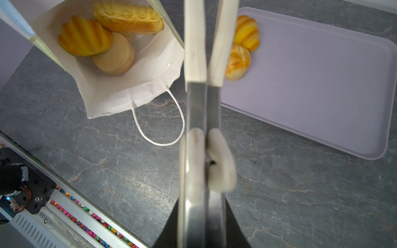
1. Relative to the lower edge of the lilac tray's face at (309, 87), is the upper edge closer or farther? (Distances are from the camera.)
Farther
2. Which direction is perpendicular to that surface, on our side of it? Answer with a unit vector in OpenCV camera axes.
(-0.13, -0.20, -0.97)
